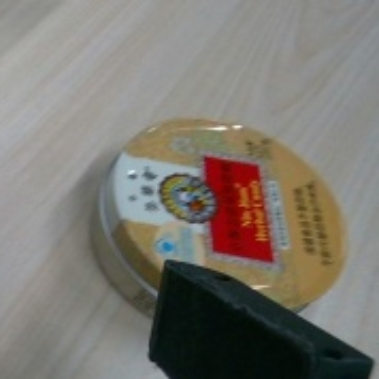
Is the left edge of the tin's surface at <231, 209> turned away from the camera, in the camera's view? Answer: no
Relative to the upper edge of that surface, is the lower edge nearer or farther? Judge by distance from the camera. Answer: nearer
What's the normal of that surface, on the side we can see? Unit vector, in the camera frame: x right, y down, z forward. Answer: [0.45, -0.56, -0.70]
